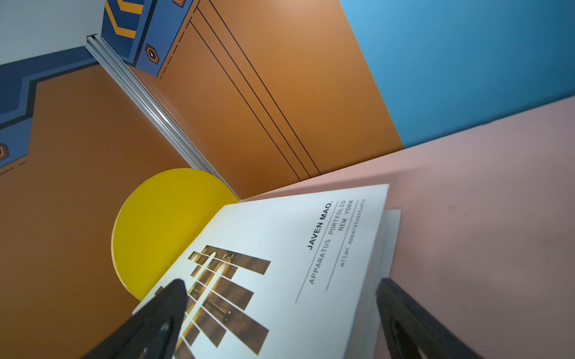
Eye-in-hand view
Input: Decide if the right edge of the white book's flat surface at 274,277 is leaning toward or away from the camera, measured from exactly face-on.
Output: toward
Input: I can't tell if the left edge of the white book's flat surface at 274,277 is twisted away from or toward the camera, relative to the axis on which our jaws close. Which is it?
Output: away
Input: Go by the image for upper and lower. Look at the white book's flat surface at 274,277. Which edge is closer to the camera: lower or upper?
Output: lower
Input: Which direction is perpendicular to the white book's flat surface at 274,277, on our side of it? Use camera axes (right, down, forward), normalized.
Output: (-0.52, -0.73, -0.43)
